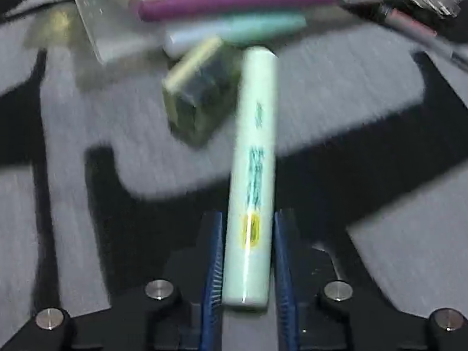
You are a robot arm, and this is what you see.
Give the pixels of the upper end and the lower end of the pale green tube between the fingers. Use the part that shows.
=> (259, 47) and (245, 307)
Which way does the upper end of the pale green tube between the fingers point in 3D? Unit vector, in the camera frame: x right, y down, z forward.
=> x=0.07, y=-0.90, z=0.42
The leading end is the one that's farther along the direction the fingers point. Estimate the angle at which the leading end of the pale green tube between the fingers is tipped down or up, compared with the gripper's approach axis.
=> Up by 42°
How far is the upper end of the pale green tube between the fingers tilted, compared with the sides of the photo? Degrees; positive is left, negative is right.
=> -3
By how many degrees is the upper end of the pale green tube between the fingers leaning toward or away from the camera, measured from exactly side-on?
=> Away by 29°
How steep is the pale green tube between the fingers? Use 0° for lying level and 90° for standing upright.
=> 3°
